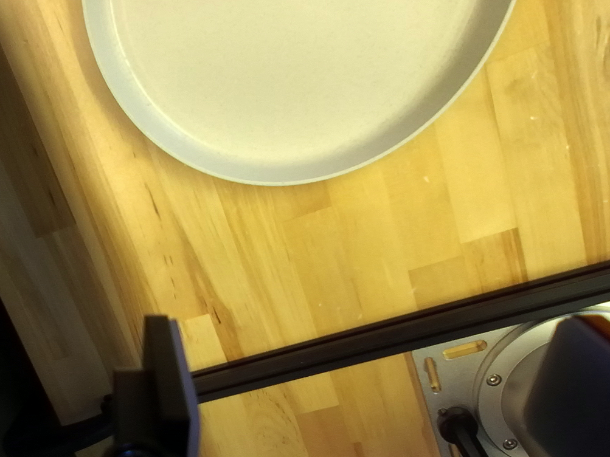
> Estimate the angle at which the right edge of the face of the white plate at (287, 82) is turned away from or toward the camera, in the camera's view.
4° away from the camera.
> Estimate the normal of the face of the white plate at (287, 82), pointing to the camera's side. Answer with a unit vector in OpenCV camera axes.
[0.10, 0.25, -0.96]
